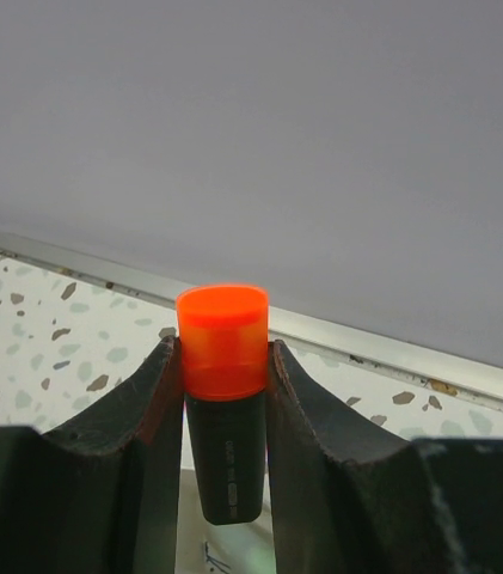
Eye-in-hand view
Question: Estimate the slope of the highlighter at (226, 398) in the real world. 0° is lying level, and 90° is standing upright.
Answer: 52 deg

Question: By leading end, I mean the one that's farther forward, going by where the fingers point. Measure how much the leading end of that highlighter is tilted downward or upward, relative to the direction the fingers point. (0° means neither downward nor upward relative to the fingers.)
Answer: Up by 59 deg

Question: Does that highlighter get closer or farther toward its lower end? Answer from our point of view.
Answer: Farther

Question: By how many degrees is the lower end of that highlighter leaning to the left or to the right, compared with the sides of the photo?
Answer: Right by 3 deg

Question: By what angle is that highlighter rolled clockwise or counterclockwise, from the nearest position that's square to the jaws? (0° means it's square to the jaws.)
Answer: CCW by 3 deg

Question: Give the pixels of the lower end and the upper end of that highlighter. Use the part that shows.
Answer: (232, 523) and (220, 285)

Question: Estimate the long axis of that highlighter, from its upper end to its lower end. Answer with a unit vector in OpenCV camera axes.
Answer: [0.03, 0.95, 0.32]

